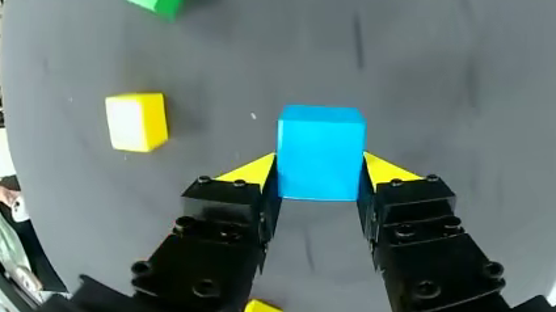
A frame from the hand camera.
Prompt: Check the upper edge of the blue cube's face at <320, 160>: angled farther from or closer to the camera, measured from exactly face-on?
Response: Closer to the camera

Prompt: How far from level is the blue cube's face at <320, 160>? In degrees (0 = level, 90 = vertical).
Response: 4 degrees

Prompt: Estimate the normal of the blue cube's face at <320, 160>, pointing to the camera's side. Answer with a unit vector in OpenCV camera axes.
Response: x=-0.15, y=0.32, z=-0.94

